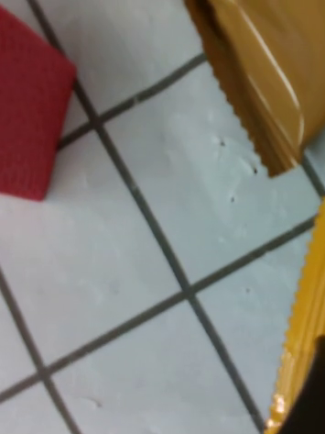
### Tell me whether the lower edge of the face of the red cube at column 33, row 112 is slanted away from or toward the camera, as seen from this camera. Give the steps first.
Normal (right, down, forward): [0.92, 0.21, -0.32]
Result: Away

